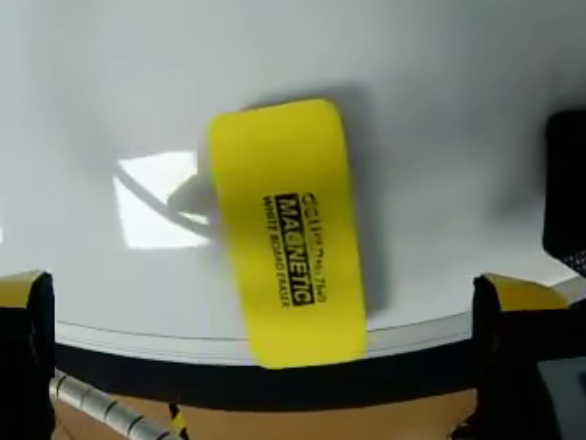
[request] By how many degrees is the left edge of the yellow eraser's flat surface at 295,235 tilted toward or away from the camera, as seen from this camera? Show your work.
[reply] Normal (right, down, forward): (-0.06, 0.27, -0.96)
Result: away by 3°
